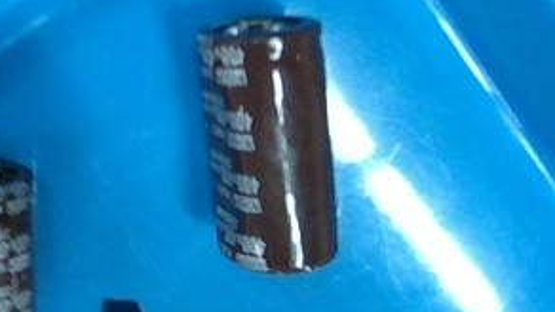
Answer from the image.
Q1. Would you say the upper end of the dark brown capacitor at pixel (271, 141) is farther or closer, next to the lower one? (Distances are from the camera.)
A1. Closer.

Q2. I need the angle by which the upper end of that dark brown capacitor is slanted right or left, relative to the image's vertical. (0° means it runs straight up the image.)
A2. Left by 4 degrees.

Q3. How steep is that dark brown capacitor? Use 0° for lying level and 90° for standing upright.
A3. 3 degrees.

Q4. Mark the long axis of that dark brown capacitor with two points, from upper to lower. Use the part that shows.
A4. (263, 16) and (279, 271)

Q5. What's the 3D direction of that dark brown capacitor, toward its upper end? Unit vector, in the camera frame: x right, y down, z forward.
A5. [-0.03, -0.93, -0.35]

